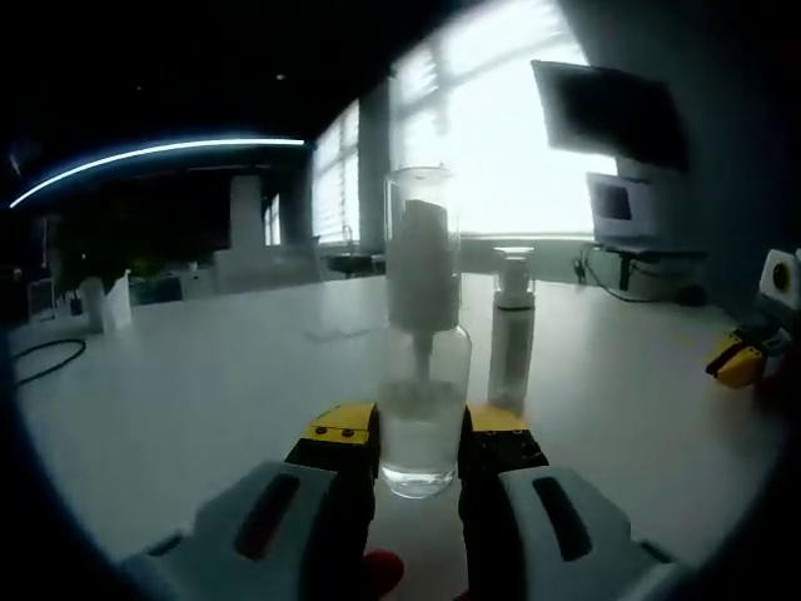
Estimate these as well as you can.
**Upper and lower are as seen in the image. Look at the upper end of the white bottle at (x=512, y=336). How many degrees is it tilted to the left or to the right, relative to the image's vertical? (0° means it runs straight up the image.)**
To the right by 3°

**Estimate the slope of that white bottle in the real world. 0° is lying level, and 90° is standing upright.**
87°

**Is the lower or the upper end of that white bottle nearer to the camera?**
The upper end

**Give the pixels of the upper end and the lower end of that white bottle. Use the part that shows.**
(x=513, y=257) and (x=505, y=414)

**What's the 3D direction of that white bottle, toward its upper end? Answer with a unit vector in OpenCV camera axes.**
x=-0.06, y=-0.98, z=-0.17

